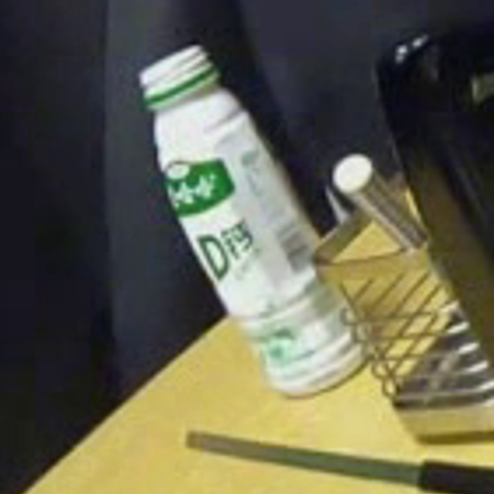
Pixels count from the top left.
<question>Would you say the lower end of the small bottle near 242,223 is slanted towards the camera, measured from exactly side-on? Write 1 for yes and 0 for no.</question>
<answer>0</answer>
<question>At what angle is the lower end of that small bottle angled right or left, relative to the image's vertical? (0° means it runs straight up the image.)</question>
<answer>Right by 26 degrees</answer>
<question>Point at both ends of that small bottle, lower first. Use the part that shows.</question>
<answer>329,389 and 168,53</answer>
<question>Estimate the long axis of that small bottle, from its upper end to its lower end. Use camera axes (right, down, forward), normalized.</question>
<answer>[0.41, 0.88, 0.25]</answer>
